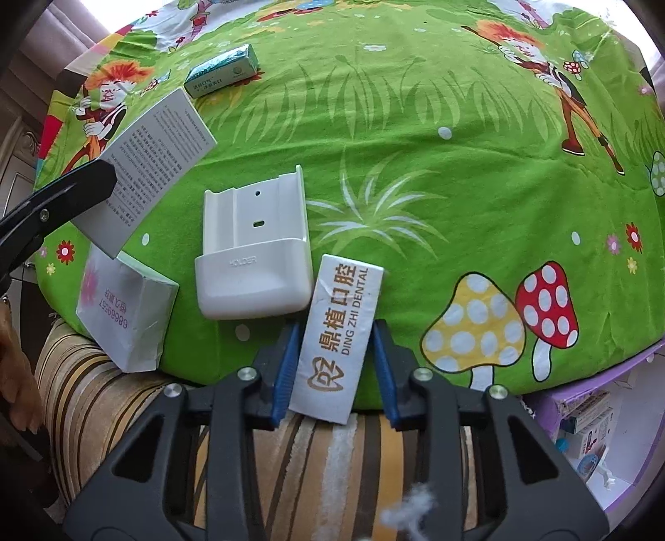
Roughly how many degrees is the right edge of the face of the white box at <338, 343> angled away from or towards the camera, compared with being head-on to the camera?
5° towards
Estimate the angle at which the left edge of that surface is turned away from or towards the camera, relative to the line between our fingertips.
6° away
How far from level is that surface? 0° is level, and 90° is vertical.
3°
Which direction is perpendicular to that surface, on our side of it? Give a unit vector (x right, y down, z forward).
x=-0.11, y=-0.15, z=-0.98
